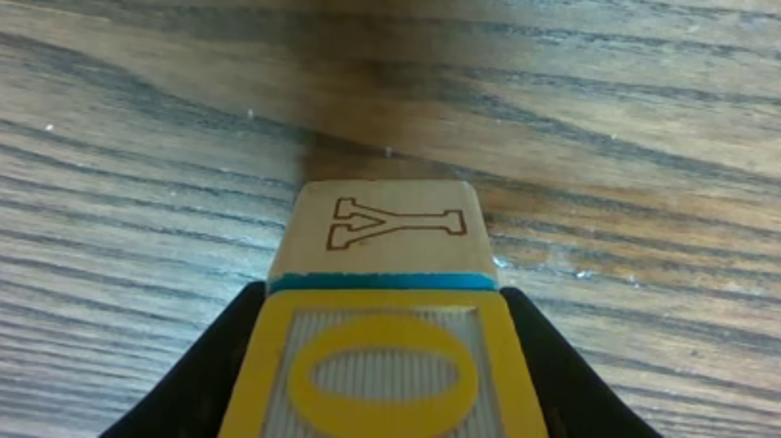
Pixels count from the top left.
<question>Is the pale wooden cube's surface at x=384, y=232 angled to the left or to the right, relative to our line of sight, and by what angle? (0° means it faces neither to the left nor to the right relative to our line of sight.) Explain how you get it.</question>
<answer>Normal (right, down, forward): x=0.01, y=-0.87, z=-0.49
Result: Right by 1°.</answer>
